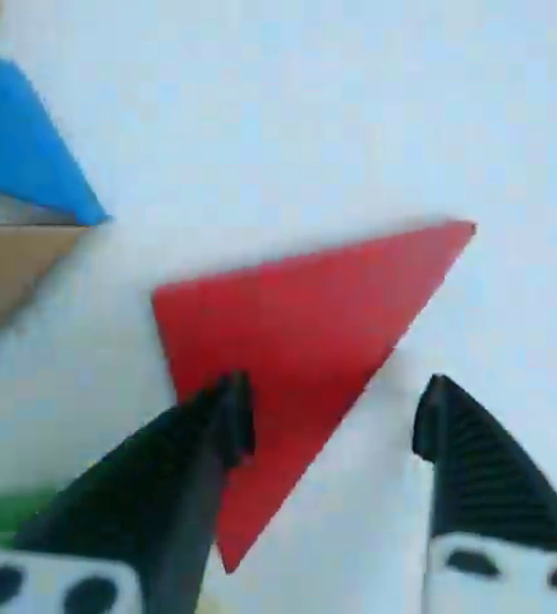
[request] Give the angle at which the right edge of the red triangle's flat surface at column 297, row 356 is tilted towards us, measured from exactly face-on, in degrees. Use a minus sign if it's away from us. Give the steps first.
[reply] Normal (right, down, forward): x=0.02, y=0.27, z=-0.96
Result: -3
